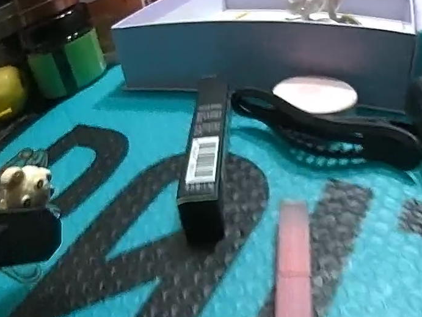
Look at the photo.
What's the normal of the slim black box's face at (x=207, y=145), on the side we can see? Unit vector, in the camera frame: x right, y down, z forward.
(-0.17, -0.79, -0.59)
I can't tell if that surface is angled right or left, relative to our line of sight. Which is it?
left
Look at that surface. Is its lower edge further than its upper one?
no
